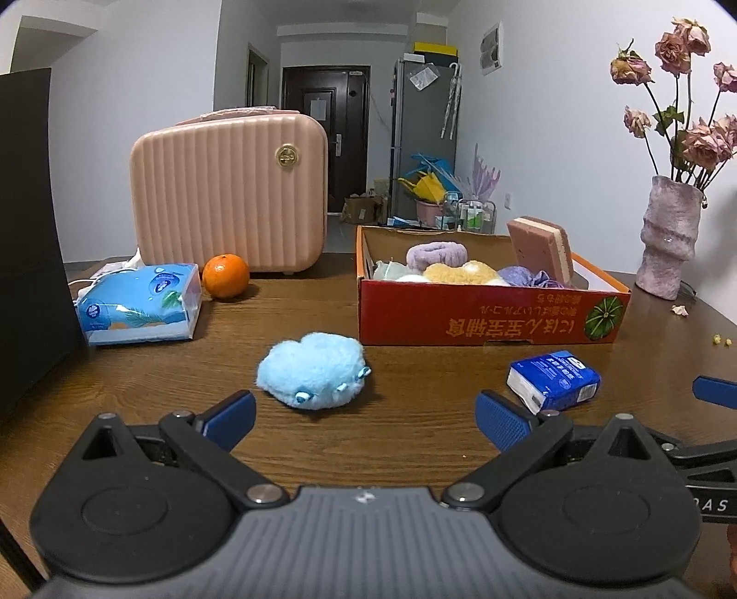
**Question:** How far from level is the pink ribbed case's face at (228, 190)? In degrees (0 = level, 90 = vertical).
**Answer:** 90°

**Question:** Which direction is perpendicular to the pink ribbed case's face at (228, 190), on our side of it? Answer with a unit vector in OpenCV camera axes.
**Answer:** (0.06, 0.42, -0.91)

